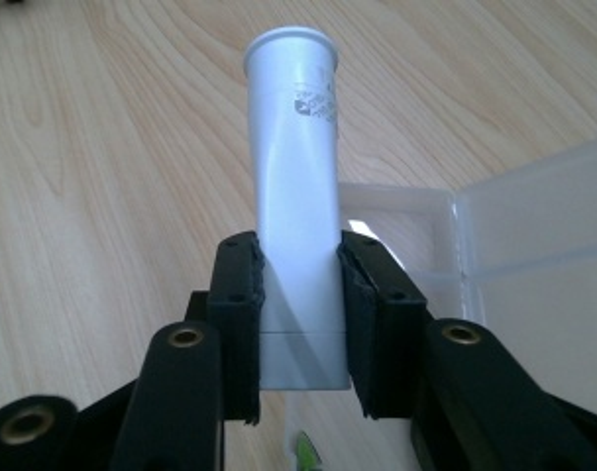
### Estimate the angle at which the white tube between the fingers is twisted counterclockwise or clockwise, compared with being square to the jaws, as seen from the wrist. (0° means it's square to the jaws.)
Counterclockwise by 1°

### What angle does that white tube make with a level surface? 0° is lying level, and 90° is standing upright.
15°

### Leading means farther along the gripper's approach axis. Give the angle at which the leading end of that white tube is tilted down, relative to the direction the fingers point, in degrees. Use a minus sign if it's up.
-63

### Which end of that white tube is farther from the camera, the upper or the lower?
Upper

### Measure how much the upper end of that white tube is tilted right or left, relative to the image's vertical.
Left by 2°

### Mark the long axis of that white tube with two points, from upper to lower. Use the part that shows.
(294,27) and (306,387)

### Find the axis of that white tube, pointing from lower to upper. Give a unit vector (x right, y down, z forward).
(-0.03, -0.99, 0.16)

